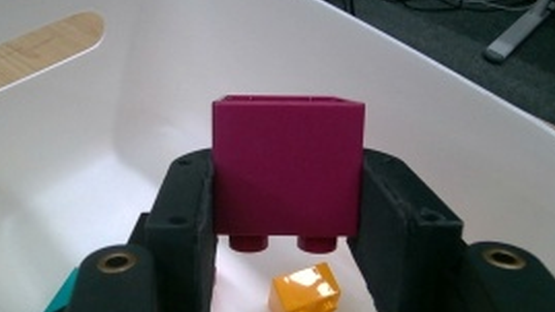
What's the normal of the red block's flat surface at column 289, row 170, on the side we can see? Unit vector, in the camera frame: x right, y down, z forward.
[0.02, 0.18, -0.98]
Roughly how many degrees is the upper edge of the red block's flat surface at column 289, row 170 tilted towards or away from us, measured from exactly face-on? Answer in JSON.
{"direction": "towards", "degrees": 12}
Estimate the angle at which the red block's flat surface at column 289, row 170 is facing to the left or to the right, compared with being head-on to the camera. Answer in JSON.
{"direction": "right", "degrees": 3}
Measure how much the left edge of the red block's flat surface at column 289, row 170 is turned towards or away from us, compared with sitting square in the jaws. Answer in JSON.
{"direction": "away", "degrees": 3}
